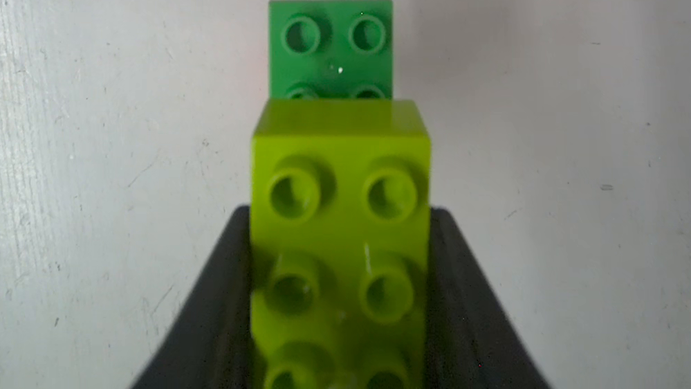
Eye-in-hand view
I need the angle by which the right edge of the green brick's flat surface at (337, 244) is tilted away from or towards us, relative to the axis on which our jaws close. away by 2 deg
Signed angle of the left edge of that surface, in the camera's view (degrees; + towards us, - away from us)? 2
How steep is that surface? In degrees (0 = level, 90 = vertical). 8 deg
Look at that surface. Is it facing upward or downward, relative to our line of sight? down
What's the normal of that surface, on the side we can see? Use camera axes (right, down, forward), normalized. x=0.04, y=0.39, z=-0.92
